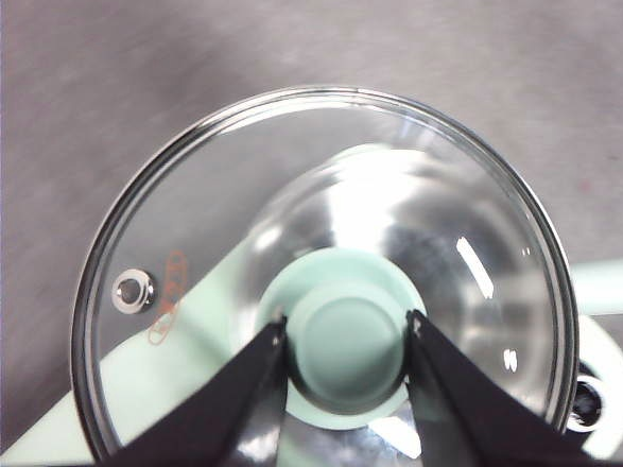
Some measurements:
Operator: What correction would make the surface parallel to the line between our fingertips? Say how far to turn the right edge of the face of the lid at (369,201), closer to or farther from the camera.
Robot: Turn it closer to the camera by 6°.
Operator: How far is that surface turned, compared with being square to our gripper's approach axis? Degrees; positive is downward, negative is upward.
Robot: -26
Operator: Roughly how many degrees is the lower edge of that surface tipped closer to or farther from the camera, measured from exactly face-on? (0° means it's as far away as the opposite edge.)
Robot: Closer by 7°.
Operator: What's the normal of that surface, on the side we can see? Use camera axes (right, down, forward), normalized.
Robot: x=0.03, y=-0.05, z=-1.00
